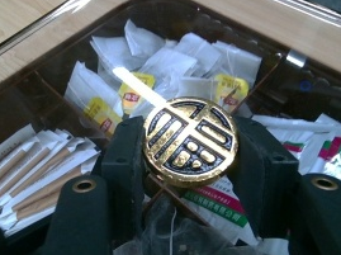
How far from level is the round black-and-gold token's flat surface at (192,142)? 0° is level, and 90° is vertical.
3°
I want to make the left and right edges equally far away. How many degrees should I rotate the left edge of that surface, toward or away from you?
Turn it toward me by 1°
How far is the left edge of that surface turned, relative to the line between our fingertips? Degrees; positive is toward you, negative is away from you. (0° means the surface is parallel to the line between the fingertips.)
-6
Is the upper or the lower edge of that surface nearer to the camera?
The lower edge
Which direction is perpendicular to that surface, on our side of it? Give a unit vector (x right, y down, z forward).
[-0.08, -0.51, -0.86]
